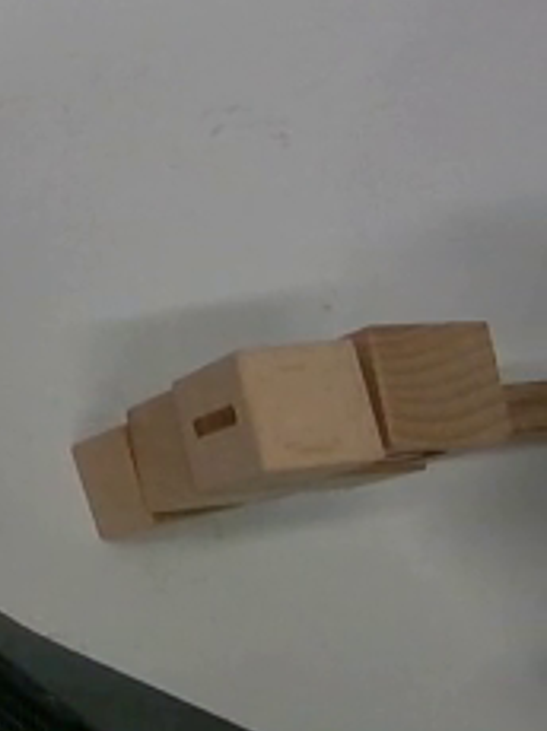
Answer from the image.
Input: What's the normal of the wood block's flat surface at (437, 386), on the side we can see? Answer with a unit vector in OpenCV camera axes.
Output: (0.57, -0.23, -0.79)
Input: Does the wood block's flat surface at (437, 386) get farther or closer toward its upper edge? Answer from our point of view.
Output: farther
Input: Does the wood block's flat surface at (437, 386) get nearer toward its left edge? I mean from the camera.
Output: yes
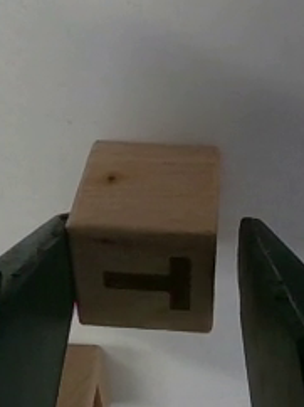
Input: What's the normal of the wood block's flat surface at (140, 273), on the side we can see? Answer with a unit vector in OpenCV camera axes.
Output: (-0.13, 0.60, -0.79)
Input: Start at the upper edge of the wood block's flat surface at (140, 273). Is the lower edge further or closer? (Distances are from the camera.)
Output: further
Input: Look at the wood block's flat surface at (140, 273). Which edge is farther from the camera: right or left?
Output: left
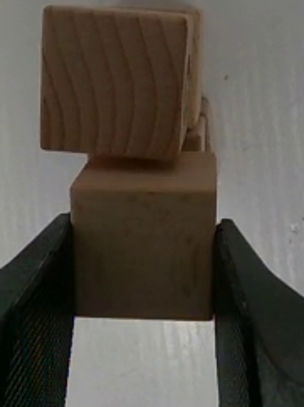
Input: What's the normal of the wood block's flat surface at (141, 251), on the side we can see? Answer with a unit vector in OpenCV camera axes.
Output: (-0.08, 0.27, -0.96)
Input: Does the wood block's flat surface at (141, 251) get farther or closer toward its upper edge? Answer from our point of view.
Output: closer
